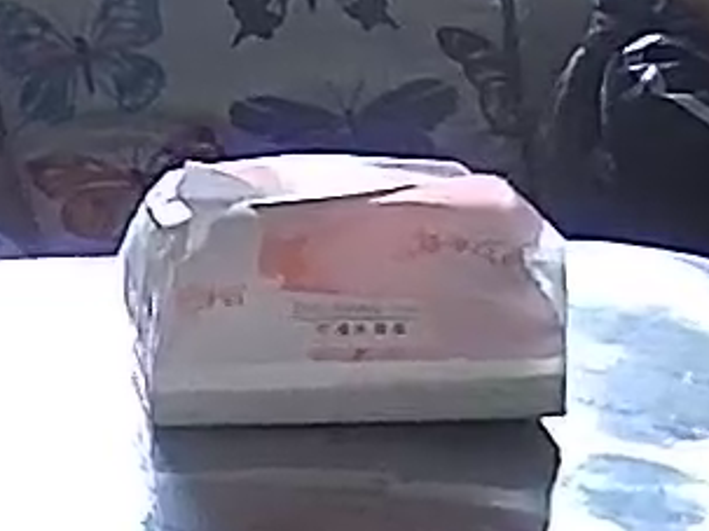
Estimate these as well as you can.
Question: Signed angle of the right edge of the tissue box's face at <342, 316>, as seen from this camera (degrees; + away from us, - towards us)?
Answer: 10

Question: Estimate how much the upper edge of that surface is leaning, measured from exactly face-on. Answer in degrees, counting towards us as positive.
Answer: -9

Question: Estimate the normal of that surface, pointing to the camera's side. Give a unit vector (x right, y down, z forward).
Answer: [0.17, -0.18, -0.97]

